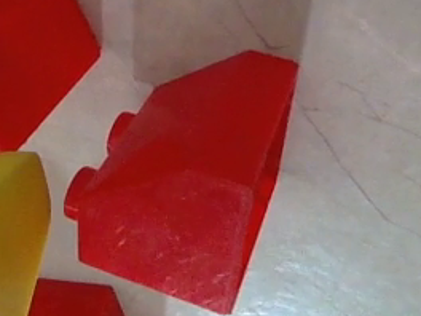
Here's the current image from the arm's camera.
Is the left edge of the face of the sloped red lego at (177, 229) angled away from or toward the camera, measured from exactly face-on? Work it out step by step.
Normal (right, down, forward): (-0.33, 0.60, -0.73)
Result: Away from the camera.
